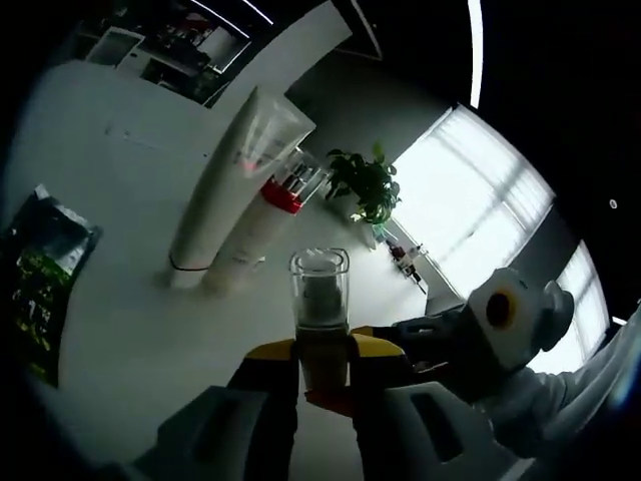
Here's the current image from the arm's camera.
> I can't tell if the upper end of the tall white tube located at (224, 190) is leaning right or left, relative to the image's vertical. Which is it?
right
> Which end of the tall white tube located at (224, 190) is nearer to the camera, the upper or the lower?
upper
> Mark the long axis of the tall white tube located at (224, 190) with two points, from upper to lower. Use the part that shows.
(291, 102) and (175, 288)
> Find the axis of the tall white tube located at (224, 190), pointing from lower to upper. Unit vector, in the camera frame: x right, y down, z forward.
(0.65, -0.70, -0.29)
